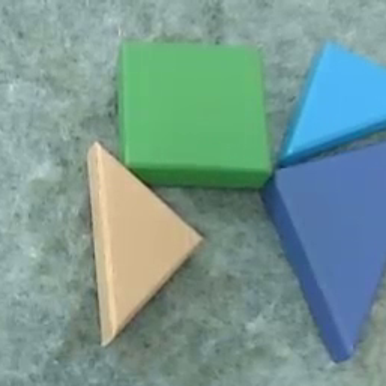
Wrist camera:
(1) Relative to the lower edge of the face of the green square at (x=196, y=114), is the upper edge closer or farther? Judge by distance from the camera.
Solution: farther
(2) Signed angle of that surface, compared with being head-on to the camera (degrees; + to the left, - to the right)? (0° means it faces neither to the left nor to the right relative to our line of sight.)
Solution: -18
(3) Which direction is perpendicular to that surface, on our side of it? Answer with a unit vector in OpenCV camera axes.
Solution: (0.26, -0.46, -0.85)
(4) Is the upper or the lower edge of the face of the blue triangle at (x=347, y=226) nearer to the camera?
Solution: lower
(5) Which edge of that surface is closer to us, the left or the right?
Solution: left
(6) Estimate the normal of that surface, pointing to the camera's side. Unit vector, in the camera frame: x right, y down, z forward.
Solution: (0.27, -0.45, -0.85)
